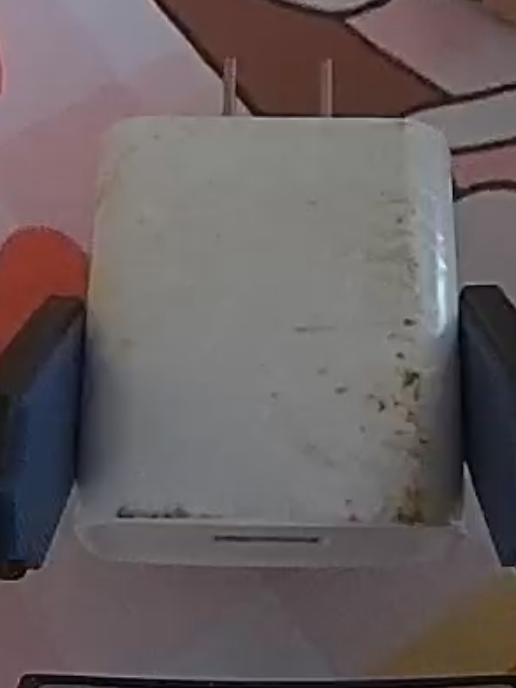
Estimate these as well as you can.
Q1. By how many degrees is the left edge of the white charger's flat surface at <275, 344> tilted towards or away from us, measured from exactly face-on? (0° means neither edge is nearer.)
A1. away by 2 degrees

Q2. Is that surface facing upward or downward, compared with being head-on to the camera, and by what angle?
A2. up by 19 degrees

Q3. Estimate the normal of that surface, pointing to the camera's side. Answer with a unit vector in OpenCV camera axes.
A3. x=-0.04, y=-0.32, z=-0.95

